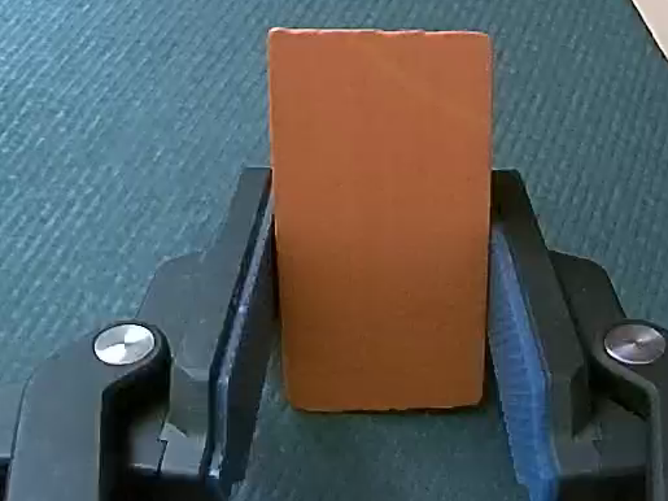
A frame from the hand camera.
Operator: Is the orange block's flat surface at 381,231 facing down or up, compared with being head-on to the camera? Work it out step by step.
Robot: Normal (right, down, forward): [-0.04, 0.38, -0.92]
Result: down
